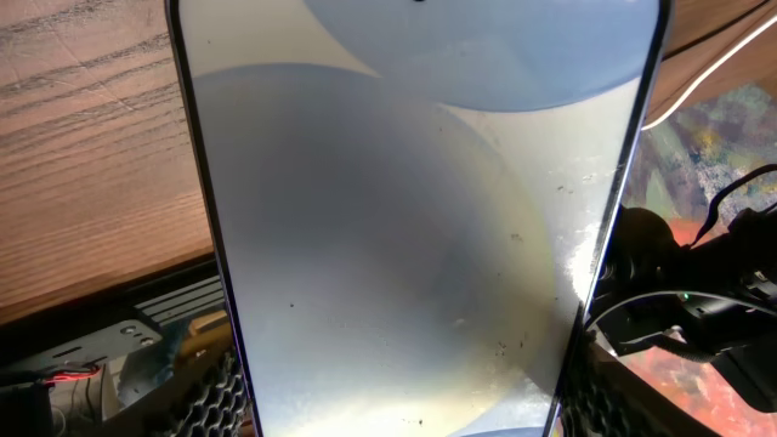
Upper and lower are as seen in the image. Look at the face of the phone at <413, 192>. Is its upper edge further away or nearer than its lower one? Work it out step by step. Normal (right, down, forward): x=0.03, y=0.44, z=-0.90
Result: Nearer.
